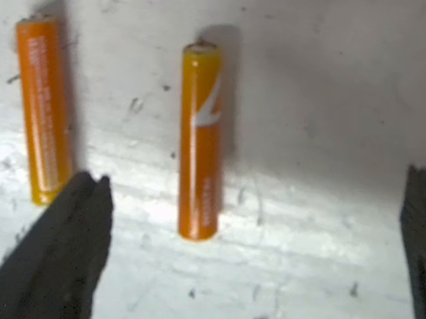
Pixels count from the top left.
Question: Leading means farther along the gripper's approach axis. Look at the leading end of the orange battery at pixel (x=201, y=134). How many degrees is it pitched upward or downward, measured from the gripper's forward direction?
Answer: 62 degrees upward

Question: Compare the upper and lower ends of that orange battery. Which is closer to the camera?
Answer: the upper end

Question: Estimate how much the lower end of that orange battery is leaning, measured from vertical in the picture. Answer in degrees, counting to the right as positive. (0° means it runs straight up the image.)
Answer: -1

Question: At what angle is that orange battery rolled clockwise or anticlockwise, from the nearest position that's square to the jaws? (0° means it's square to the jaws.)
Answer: 2 degrees clockwise

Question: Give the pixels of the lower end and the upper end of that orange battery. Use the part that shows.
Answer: (x=198, y=239) and (x=204, y=41)

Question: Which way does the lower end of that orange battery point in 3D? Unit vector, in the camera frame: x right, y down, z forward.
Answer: (-0.01, 0.92, 0.40)

